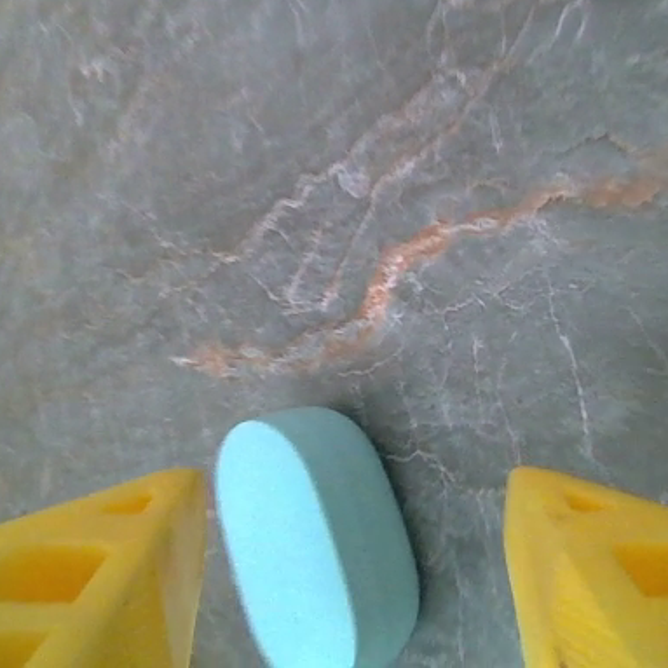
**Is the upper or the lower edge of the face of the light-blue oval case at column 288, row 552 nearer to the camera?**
upper

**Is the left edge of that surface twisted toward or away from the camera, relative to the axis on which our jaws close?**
away

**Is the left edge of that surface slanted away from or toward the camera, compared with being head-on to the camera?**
away

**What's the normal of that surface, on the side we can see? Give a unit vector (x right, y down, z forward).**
[-0.74, 0.14, -0.66]

